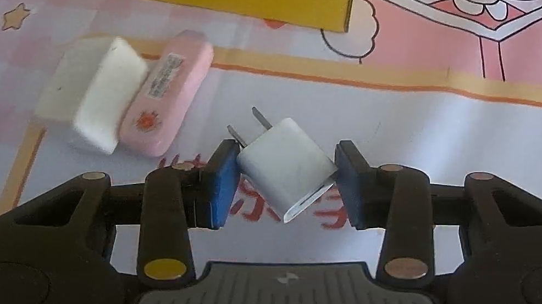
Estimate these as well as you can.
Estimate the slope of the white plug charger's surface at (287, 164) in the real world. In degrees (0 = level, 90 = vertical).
3 degrees
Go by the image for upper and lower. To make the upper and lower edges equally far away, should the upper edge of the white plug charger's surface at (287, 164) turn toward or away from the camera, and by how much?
turn it 21 degrees toward the camera
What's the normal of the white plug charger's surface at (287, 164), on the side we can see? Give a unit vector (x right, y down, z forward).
(-0.02, -0.39, -0.92)
